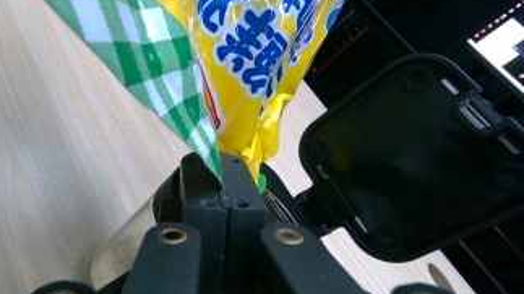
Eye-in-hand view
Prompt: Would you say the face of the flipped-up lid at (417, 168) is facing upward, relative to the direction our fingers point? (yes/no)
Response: Yes

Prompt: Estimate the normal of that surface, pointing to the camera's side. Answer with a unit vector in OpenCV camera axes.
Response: (-0.45, -0.01, -0.90)

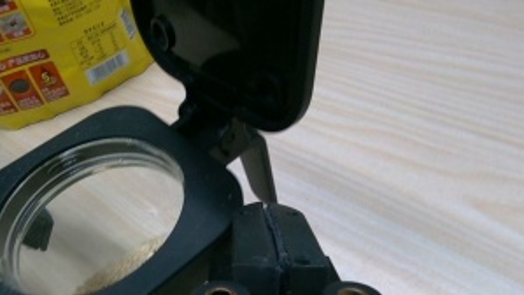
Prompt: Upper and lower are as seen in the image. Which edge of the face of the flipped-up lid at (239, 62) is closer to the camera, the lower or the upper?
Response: The upper edge

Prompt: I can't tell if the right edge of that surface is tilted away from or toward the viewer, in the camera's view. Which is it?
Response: Toward the viewer

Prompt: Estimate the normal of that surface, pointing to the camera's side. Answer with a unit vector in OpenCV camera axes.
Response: (-0.64, 0.49, -0.60)

